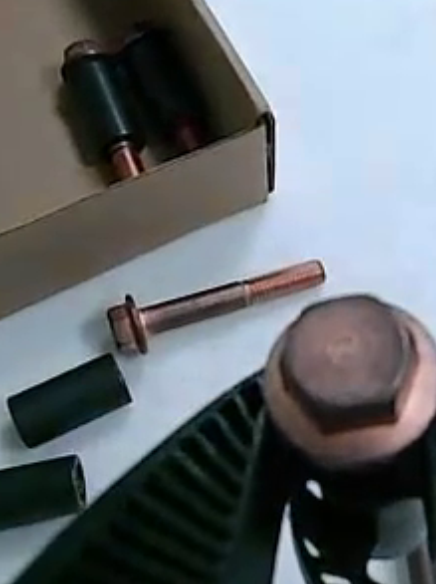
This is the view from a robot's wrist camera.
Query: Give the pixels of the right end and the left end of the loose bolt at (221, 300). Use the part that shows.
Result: (325, 269) and (111, 332)
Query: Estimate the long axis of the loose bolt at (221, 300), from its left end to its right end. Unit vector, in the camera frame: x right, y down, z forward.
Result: (0.95, -0.28, 0.14)
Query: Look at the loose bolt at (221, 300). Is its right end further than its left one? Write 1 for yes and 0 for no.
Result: 1
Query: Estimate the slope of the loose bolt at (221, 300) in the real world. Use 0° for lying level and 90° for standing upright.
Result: 5°.
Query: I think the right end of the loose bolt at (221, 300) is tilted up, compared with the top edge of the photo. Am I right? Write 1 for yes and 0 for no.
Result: 1
